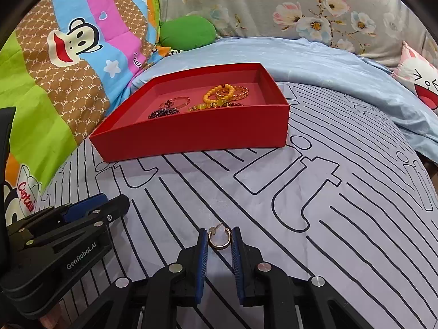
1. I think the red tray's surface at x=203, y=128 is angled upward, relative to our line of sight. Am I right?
no
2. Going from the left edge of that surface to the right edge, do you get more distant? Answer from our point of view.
no
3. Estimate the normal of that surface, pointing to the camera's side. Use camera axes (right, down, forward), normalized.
x=-0.07, y=0.72, z=-0.69
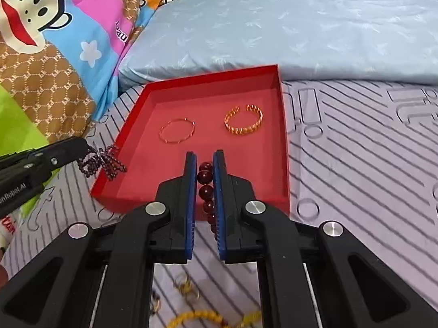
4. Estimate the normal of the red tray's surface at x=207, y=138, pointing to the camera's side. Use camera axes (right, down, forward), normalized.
x=-0.24, y=-0.58, z=-0.78
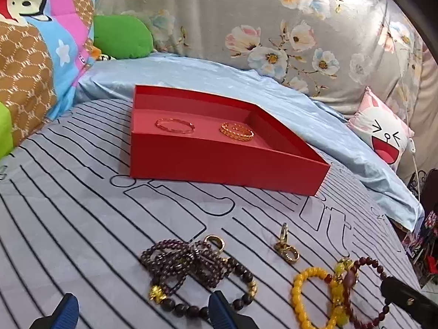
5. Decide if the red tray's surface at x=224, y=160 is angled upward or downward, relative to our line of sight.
downward
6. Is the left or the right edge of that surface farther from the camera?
the right edge
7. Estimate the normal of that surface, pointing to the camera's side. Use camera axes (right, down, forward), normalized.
x=0.26, y=0.55, z=-0.79
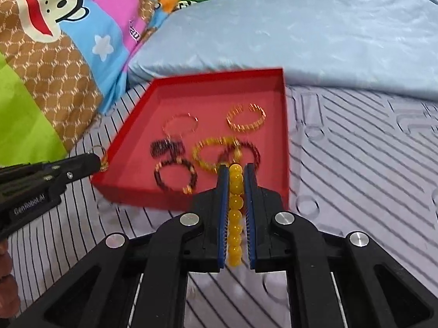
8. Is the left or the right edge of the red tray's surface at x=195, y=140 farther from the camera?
the left edge
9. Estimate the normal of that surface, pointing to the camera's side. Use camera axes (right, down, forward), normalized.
x=-0.21, y=-0.62, z=-0.76
